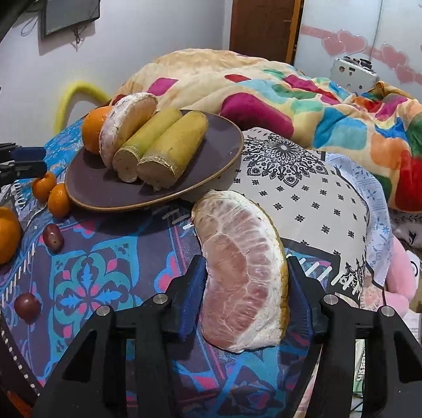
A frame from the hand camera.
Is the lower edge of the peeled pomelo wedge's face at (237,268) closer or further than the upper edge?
closer
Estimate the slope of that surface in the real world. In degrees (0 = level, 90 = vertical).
22 degrees
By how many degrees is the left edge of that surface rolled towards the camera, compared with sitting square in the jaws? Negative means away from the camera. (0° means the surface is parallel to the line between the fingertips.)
-17
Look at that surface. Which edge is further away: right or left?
left
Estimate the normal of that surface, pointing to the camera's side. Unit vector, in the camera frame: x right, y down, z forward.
(-0.42, -0.53, -0.73)
